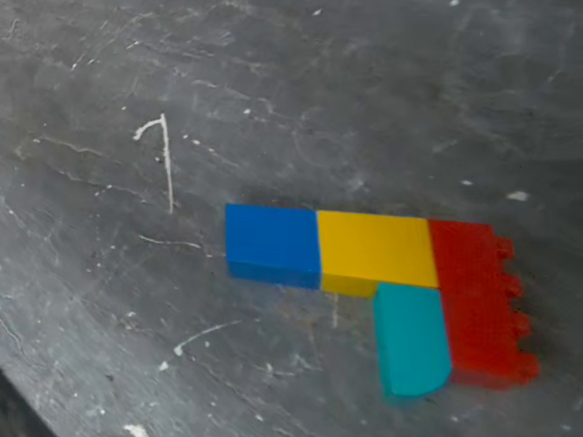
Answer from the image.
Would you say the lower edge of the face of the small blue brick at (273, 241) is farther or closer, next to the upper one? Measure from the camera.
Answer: Closer
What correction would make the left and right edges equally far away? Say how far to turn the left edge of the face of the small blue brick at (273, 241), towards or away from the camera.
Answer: Turn it away from the camera by 1 degree
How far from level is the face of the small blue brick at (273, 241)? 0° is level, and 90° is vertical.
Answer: 3 degrees
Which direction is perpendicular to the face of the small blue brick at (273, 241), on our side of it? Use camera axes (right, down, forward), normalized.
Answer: [0.03, -0.41, -0.91]
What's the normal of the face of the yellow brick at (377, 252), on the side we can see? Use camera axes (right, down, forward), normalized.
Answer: [0.05, -0.41, -0.91]
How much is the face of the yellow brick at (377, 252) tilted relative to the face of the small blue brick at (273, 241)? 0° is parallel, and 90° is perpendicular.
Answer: 1 degree
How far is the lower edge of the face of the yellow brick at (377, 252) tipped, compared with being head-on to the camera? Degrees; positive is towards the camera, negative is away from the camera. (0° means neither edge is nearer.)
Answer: 23
